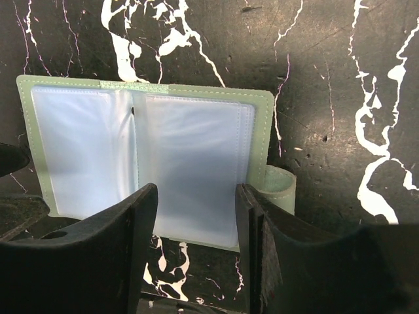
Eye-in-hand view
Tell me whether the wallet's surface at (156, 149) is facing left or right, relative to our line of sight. Left
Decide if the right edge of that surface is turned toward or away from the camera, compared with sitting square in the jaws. Toward
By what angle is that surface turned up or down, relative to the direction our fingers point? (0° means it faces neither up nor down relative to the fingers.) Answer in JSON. {"direction": "up", "degrees": 30}
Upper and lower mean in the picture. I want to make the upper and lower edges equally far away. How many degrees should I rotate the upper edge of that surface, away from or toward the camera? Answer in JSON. {"turn": "away", "degrees": 19}
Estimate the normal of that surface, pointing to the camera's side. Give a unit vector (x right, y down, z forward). [-0.22, 0.33, -0.92]
